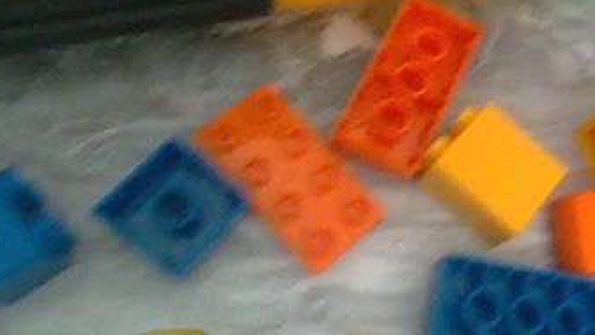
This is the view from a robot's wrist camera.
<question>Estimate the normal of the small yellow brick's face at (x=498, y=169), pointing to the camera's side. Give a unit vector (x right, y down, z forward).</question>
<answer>x=0.02, y=-0.22, z=-0.97</answer>
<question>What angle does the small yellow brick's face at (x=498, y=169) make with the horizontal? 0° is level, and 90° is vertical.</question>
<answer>2°.</answer>
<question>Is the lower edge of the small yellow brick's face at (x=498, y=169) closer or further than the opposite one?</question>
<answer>Closer.</answer>
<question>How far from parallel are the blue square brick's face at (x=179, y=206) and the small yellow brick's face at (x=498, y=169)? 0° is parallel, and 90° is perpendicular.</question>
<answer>5°.</answer>
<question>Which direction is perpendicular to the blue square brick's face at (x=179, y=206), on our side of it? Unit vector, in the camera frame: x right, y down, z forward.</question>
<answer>x=0.09, y=-0.19, z=-0.98</answer>
